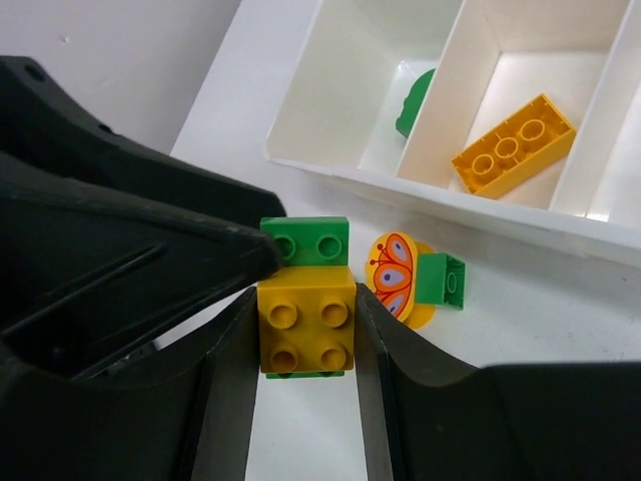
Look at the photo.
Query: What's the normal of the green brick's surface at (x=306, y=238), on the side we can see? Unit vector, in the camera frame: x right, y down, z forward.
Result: x=0.13, y=0.18, z=-0.97
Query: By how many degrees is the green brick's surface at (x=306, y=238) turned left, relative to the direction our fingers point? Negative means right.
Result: -11
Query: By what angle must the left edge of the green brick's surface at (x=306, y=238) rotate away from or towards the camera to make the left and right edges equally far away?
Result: Turn it 6 degrees away from the camera
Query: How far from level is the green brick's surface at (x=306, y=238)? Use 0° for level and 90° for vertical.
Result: 56 degrees
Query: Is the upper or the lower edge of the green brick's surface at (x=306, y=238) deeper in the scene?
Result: Lower
